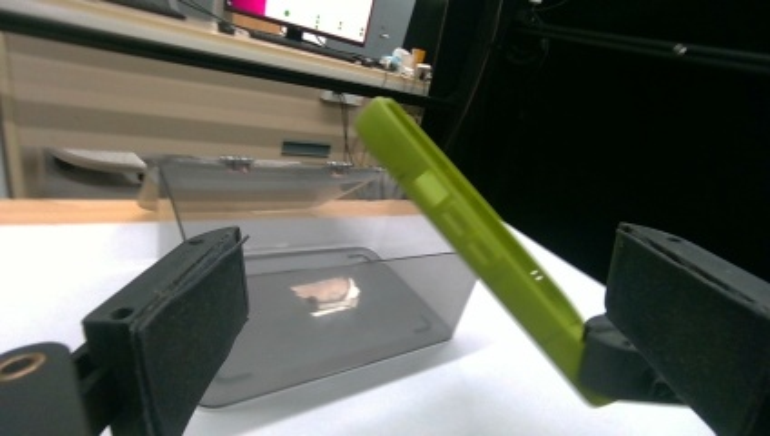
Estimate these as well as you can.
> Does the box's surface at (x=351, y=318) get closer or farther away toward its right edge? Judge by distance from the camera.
farther away
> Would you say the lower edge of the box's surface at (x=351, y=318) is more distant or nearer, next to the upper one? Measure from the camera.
more distant
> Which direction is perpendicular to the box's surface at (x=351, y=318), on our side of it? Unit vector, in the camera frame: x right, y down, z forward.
(0.52, 0.48, -0.71)
